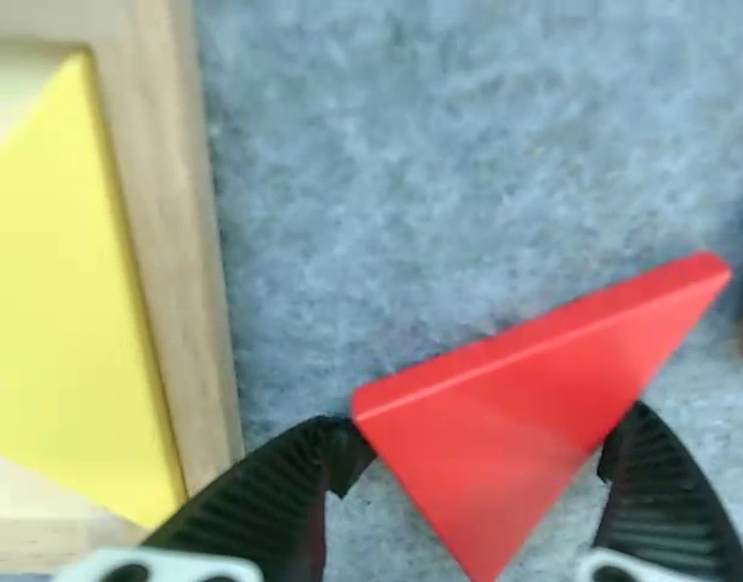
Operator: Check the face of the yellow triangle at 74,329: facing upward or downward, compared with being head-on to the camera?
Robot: Down
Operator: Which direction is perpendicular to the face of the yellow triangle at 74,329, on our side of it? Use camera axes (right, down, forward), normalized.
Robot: (-0.01, 0.54, -0.84)
